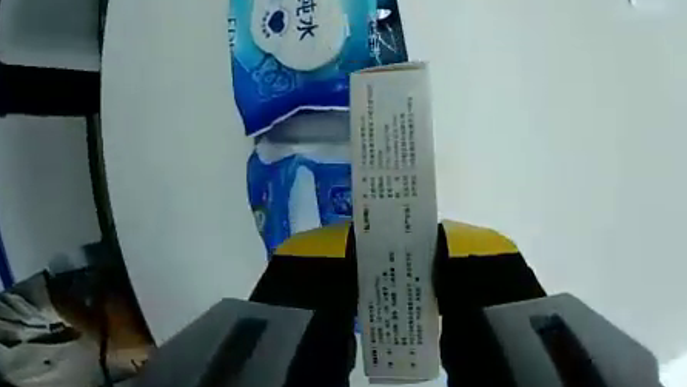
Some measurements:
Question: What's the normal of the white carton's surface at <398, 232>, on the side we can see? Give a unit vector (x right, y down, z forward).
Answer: (-0.23, 0.05, -0.97)

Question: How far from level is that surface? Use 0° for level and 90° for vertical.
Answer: 9°

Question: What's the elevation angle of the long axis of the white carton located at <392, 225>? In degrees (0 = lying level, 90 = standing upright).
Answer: 9°

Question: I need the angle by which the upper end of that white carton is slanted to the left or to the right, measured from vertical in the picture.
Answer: to the left by 1°

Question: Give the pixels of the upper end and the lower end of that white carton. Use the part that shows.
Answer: <388, 64> and <397, 382>

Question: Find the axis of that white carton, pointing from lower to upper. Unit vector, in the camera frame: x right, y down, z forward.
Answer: (0.00, -1.00, -0.04)

